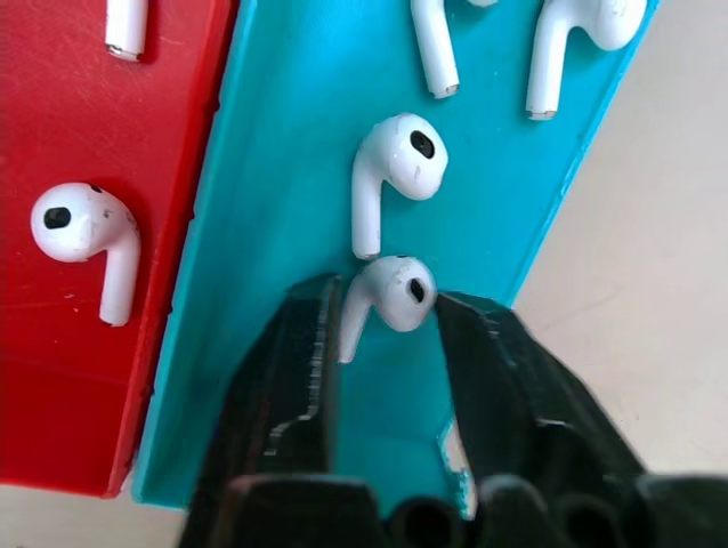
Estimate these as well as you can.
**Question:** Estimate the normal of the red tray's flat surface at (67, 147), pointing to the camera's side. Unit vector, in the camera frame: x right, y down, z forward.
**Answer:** x=0.11, y=0.34, z=-0.93

